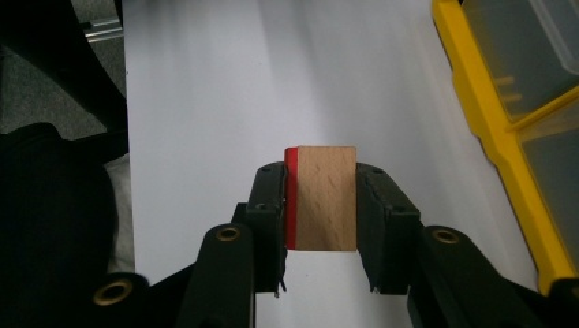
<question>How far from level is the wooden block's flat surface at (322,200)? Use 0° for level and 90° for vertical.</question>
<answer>5°.</answer>
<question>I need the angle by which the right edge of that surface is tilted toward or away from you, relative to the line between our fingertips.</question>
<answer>Toward by 2°.</answer>
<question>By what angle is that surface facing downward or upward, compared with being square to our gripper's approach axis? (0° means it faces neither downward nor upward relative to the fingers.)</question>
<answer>Up by 28°.</answer>
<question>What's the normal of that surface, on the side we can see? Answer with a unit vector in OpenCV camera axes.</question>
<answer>[-0.02, -0.17, -0.99]</answer>
